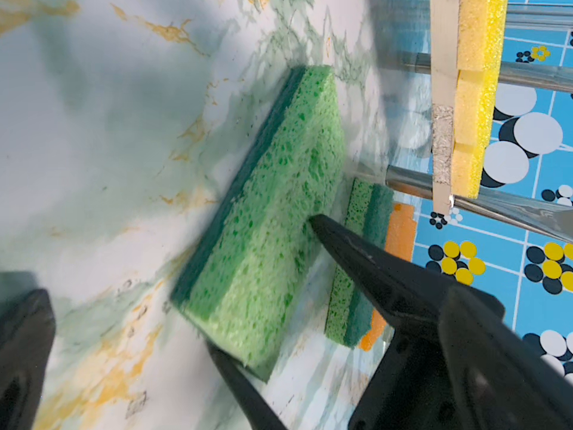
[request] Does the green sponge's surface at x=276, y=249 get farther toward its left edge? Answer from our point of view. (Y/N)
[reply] N
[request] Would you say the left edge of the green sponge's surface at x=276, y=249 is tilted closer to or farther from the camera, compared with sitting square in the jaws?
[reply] closer to the camera
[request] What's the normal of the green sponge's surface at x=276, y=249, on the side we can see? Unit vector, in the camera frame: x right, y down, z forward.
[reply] [0.88, 0.24, -0.41]
